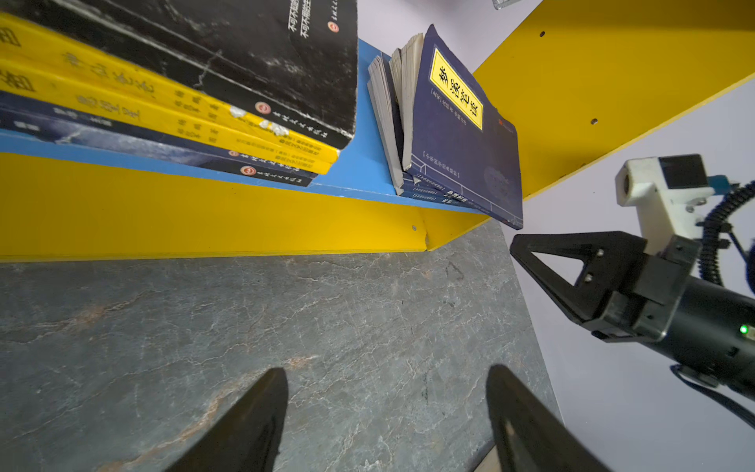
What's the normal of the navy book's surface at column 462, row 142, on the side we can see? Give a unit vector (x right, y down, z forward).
x=0.64, y=-0.11, z=-0.76

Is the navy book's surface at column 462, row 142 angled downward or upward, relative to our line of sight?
up

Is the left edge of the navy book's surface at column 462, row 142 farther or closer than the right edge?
closer

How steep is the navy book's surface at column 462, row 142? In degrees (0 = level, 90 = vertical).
17°

